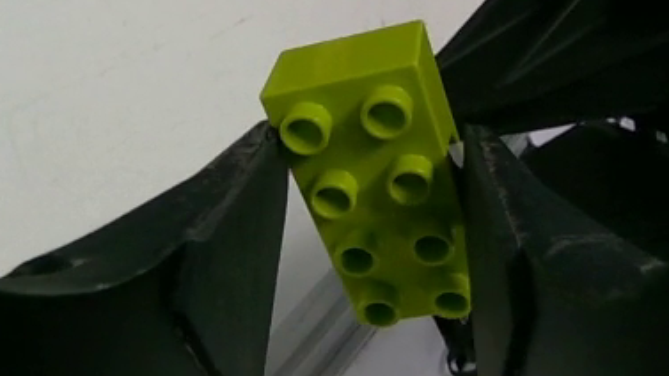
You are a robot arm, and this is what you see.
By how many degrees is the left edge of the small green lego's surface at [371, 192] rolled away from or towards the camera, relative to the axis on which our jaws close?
2° away

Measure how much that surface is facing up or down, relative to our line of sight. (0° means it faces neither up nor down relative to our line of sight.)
36° down

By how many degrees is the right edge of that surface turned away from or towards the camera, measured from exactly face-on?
5° towards

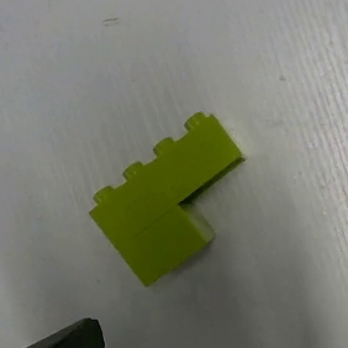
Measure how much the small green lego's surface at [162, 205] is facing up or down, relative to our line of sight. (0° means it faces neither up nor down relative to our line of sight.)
3° down

